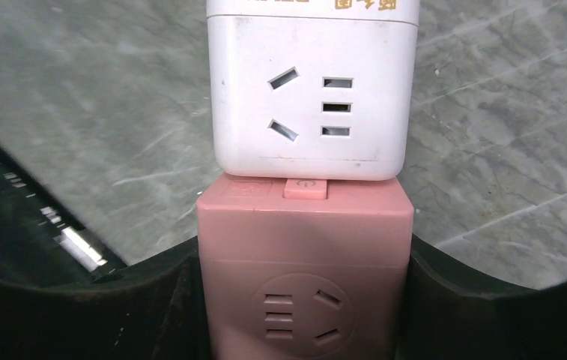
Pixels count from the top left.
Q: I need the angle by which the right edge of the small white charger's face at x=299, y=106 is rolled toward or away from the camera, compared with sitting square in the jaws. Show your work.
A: Normal (right, down, forward): (-0.09, 0.27, -0.96)
Line between the fingertips: (0.99, 0.00, -0.13)
Result: 2° away.
